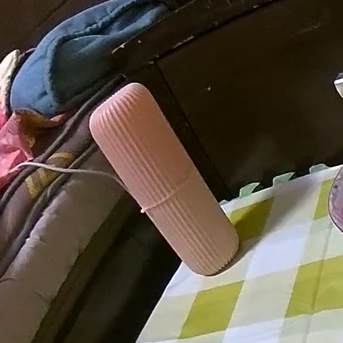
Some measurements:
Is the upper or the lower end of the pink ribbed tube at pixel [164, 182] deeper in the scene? Lower
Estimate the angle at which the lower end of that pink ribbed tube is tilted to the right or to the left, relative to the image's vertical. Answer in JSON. {"direction": "right", "degrees": 32}
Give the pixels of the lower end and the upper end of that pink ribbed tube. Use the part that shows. [222, 268] and [112, 94]
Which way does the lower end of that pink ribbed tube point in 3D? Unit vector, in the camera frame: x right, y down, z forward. (0.54, 0.79, 0.30)
